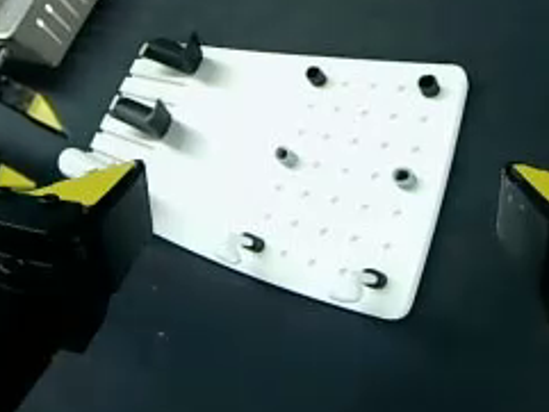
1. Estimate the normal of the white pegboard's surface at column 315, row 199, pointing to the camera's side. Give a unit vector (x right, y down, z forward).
x=-0.47, y=-0.29, z=-0.83
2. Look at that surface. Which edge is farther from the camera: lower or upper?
upper
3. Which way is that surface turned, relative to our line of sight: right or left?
left
